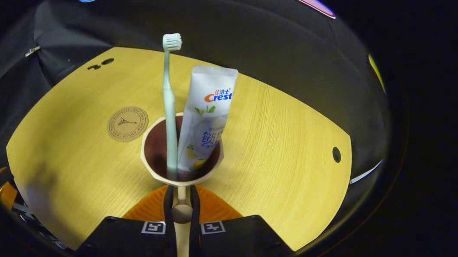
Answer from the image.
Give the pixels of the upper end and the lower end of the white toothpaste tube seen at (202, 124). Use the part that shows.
(218, 65) and (183, 181)

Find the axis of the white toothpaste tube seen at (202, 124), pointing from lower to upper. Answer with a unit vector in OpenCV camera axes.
[0.32, -0.82, -0.47]

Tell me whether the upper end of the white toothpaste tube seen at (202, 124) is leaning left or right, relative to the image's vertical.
right

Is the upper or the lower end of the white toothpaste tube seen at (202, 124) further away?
lower

